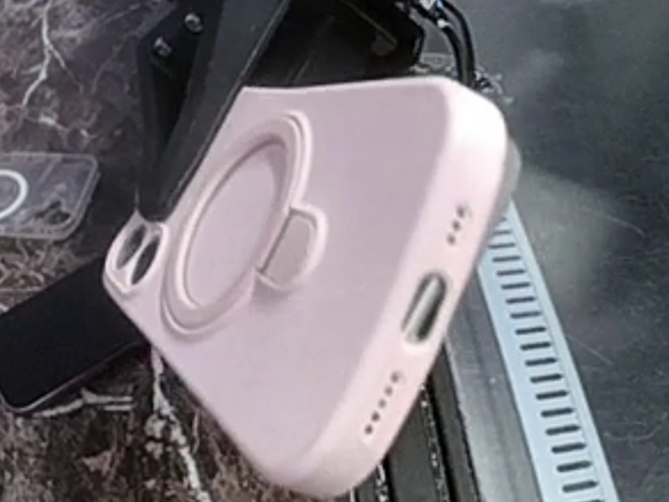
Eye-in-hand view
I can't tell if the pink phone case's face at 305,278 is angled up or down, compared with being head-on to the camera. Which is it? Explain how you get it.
Normal (right, down, forward): x=-0.78, y=-0.35, z=-0.52
Result: Up.
